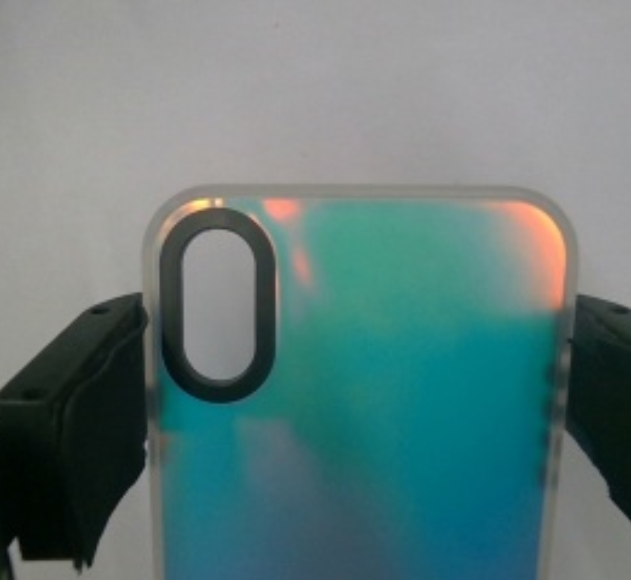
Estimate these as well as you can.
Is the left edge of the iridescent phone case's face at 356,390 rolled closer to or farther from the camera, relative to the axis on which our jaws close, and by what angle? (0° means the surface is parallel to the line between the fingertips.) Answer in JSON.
{"direction": "none", "degrees": 0}
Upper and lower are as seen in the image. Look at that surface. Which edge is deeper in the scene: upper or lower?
lower
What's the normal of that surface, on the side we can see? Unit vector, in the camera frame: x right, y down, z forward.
(0.02, 0.10, -0.99)
